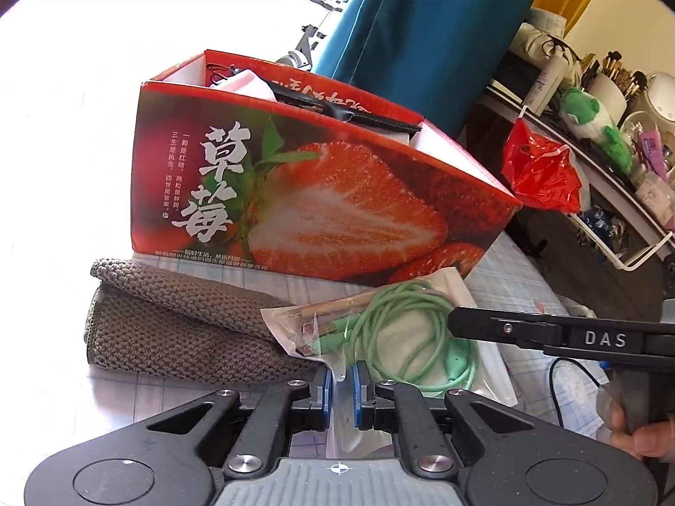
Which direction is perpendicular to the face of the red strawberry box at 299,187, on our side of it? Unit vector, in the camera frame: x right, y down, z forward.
(0.19, 0.65, -0.74)
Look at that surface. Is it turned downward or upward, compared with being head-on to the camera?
down
